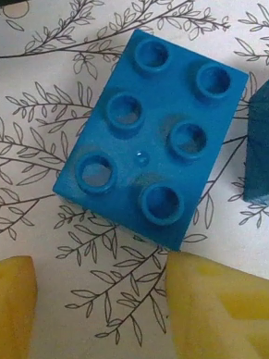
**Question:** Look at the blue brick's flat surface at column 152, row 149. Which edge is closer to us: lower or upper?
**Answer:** Lower

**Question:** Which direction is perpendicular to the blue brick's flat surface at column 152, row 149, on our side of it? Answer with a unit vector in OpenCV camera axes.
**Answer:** [0.09, -0.17, -0.98]

